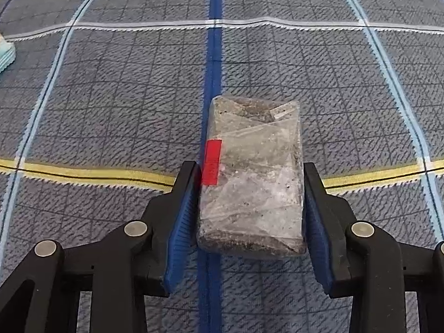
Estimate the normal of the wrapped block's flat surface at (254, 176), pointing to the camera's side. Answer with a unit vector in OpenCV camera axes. [-0.09, -0.44, -0.89]
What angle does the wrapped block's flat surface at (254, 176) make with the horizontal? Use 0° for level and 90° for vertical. 2 deg
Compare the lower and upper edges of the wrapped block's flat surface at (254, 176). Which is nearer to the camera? lower
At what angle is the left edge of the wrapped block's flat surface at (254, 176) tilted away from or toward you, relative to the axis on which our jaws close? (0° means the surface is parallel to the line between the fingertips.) away by 1 deg
